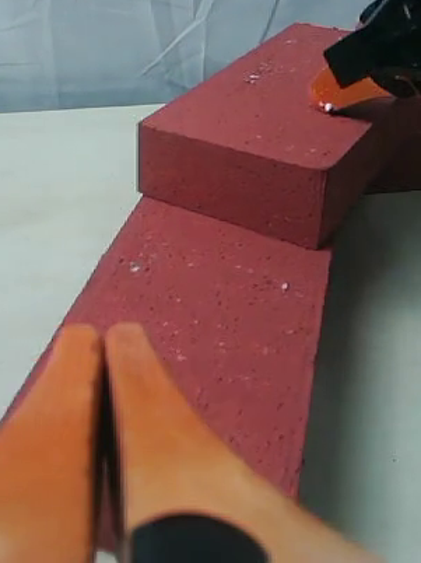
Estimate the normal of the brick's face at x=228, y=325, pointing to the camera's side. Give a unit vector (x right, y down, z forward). x=0.10, y=-0.80, z=-0.60
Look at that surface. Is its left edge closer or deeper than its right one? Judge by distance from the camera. Closer
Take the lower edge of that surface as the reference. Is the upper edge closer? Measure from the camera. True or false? False
